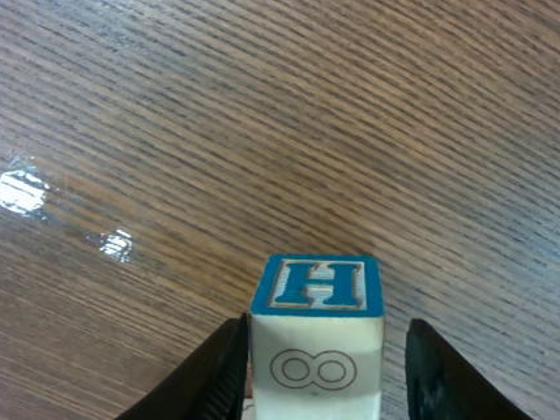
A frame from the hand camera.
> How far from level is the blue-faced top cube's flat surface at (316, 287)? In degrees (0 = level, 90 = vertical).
90°
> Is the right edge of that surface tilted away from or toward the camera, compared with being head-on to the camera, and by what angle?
0°
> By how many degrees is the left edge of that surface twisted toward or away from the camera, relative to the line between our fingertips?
0°
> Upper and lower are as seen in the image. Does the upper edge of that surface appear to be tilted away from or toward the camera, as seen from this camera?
Away from the camera
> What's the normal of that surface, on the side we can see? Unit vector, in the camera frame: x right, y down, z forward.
(-0.02, -0.94, -0.33)
